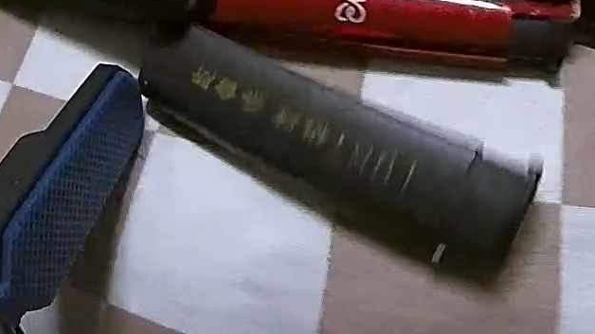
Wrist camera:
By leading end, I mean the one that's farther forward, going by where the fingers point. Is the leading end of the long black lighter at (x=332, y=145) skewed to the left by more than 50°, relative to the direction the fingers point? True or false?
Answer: True
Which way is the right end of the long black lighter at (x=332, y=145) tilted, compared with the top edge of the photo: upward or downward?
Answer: Down
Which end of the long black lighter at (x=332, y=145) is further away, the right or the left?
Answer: Left
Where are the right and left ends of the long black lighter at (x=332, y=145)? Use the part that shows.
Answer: (x=520, y=229) and (x=153, y=42)
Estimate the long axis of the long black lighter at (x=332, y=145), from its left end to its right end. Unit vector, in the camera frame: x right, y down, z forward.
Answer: (0.84, 0.47, -0.29)
